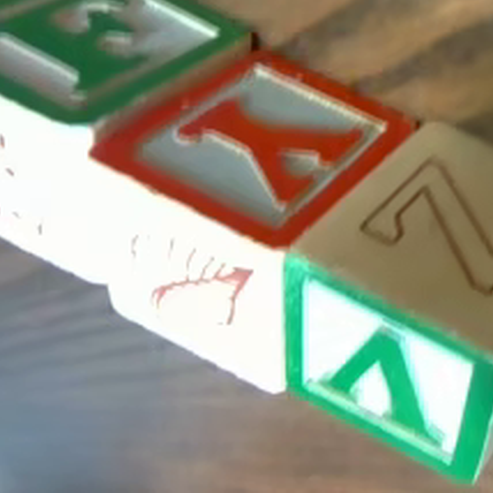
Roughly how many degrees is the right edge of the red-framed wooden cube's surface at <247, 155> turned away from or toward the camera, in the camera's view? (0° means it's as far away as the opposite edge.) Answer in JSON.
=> {"direction": "toward", "degrees": 4}
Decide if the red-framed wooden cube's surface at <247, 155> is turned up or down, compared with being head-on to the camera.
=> Up
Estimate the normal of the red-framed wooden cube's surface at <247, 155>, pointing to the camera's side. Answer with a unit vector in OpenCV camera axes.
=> (-0.07, -0.65, -0.75)
